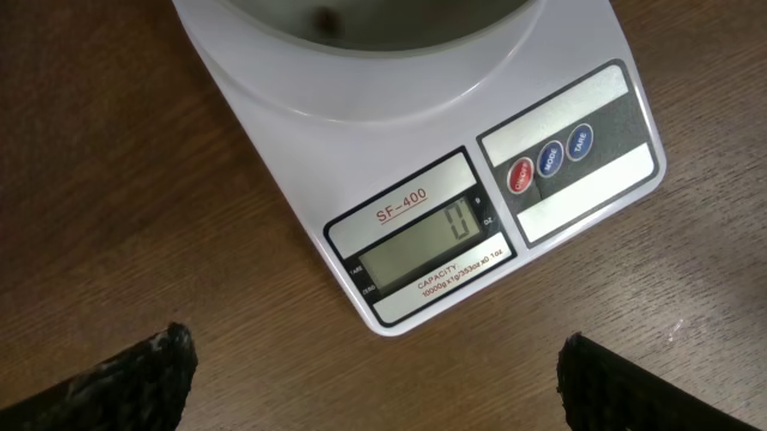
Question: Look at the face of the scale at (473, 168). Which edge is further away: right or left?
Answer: The right edge.

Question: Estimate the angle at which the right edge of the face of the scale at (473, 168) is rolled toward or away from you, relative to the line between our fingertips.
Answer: 6 degrees away from me.

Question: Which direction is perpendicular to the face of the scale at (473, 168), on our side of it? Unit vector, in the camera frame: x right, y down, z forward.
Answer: (0.10, 0.21, -0.97)

